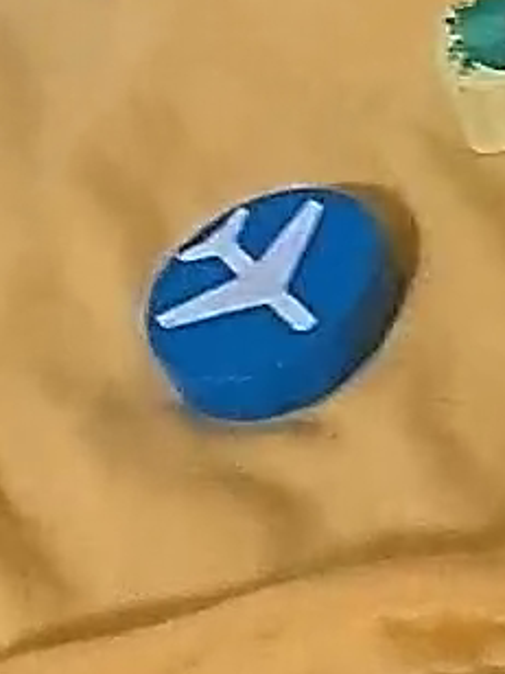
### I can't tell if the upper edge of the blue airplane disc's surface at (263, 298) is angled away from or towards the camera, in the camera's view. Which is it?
Away.

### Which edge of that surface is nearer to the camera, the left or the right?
Right.

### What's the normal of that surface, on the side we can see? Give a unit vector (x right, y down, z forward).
x=-0.38, y=-0.64, z=-0.66

